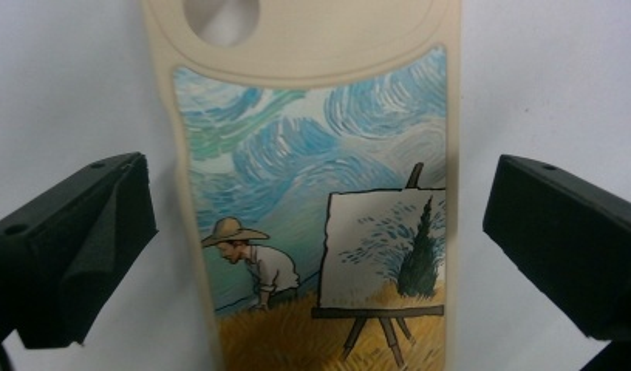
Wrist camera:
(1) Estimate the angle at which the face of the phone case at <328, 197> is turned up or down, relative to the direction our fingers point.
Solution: Up by 6 degrees
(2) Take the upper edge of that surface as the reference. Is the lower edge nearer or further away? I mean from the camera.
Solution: Further away
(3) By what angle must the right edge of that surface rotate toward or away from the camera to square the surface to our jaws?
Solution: Turn it toward the camera by 6 degrees
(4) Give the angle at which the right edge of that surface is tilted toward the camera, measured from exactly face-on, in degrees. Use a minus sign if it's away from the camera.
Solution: -11
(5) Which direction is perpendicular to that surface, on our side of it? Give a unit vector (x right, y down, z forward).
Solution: x=0.15, y=0.19, z=-0.97
